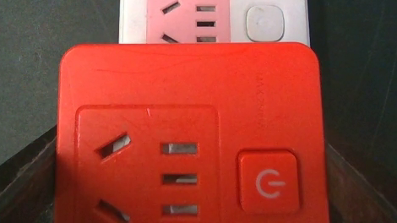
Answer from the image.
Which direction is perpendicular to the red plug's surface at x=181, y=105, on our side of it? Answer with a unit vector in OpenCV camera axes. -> [0.01, 0.10, -1.00]
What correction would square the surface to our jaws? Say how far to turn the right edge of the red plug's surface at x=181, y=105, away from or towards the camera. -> turn it 1° away from the camera
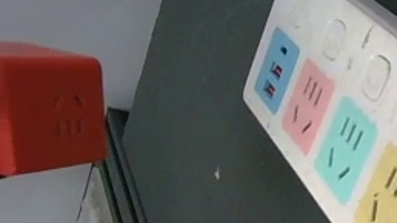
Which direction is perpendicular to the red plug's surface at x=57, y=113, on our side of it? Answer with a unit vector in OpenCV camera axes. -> [0.67, 0.10, -0.74]
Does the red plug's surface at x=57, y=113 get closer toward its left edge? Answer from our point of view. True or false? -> true
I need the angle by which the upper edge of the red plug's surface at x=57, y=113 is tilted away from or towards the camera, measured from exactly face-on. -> 6° towards the camera
